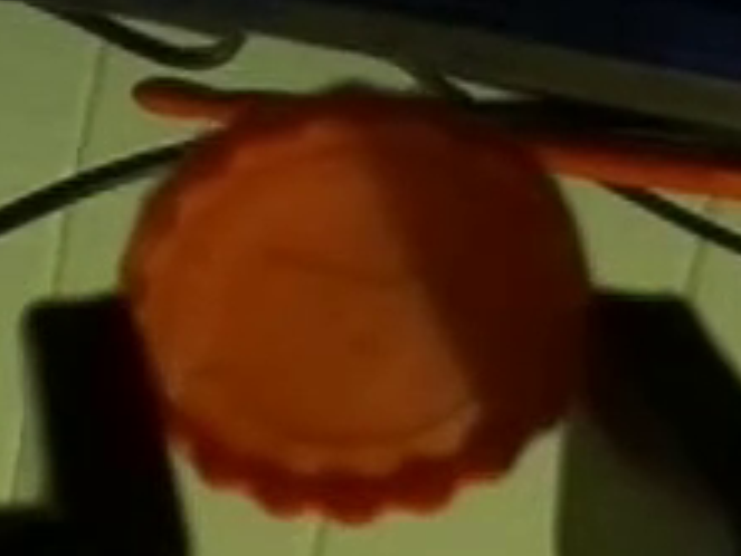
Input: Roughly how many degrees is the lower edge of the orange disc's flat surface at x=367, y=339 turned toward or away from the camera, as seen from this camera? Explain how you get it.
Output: Normal (right, down, forward): [0.17, -0.09, -0.98]
Result: toward the camera by 4°
